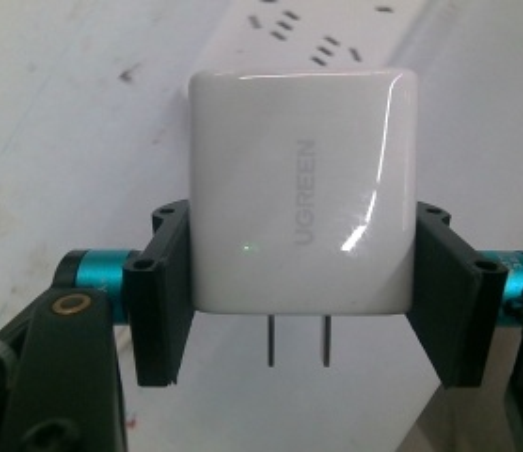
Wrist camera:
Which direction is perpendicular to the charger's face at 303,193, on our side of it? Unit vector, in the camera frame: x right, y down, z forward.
[-0.03, 0.09, -1.00]

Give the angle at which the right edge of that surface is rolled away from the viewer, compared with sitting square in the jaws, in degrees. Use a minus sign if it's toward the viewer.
-2

